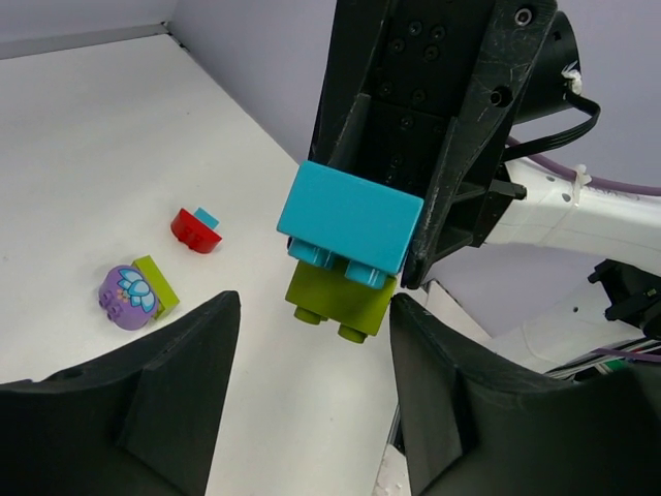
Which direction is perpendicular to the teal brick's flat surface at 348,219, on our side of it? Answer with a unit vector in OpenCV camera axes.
[-0.18, -0.12, -0.98]

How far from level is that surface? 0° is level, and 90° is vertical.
57°

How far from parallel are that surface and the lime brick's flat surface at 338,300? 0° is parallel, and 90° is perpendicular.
20°

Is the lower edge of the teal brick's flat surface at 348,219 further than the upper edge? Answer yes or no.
no

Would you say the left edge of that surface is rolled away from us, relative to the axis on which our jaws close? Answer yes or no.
yes

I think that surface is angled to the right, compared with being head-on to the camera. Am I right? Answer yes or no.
no

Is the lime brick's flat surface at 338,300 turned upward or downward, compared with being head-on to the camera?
downward

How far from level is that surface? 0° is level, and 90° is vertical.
72°

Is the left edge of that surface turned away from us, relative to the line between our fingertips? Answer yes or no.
yes

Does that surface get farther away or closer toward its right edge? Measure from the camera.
closer

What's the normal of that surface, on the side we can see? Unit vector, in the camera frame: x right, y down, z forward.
[-0.24, 0.23, -0.94]

